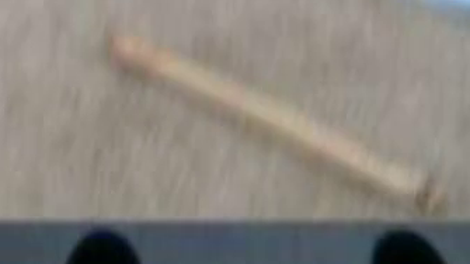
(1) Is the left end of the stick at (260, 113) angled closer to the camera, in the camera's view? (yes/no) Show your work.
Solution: Ends: left (109, 38); right (434, 199)
Axis, right to left (right, down, forward): (-0.92, -0.32, 0.21)
Result: No.
